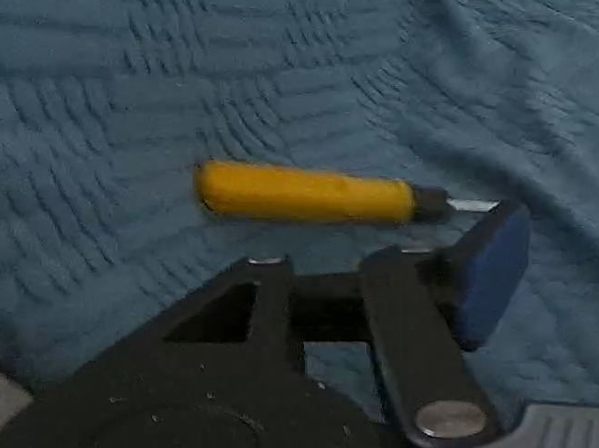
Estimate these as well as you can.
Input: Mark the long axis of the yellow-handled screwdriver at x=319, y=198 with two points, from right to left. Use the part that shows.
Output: x=446, y=208 and x=194, y=184
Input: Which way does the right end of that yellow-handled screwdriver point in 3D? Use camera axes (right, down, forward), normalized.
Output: x=0.97, y=0.05, z=0.23
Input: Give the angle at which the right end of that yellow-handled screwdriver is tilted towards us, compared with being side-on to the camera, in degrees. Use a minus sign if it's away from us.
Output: -16
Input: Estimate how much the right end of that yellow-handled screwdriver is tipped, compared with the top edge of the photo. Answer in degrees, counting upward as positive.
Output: -5
